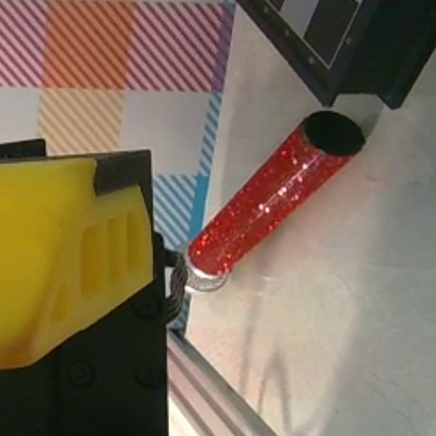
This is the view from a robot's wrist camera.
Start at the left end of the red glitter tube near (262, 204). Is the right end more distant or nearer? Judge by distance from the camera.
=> nearer
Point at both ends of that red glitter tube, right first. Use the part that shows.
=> (348, 118) and (184, 281)
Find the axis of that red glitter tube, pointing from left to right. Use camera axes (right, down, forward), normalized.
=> x=0.41, y=-0.49, z=-0.77
